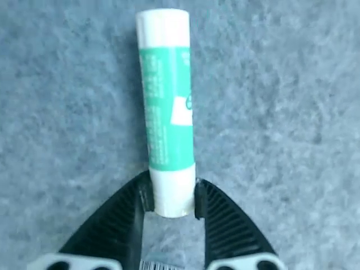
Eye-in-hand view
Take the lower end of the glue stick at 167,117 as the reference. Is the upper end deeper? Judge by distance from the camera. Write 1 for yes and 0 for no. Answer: 0
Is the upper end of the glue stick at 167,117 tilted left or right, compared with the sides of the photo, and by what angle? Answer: 4 deg left
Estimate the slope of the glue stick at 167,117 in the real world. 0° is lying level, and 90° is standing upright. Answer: 1 deg
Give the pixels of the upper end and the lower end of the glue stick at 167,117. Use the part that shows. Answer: 160,9 and 174,217
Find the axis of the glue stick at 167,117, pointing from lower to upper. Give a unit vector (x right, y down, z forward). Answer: (-0.05, -0.94, -0.34)
